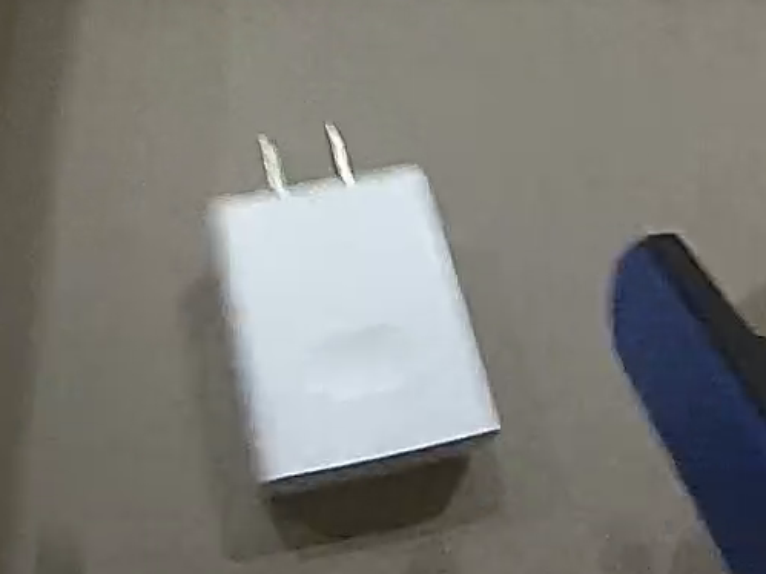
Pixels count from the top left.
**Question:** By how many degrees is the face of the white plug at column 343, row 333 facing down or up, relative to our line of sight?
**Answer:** up by 17 degrees

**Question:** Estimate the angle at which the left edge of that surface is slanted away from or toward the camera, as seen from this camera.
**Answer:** toward by 6 degrees

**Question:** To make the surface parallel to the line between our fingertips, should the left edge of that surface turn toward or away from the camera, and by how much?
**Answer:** 0 degrees

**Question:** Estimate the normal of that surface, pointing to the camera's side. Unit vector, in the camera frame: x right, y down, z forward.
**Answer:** [0.14, -0.33, -0.93]

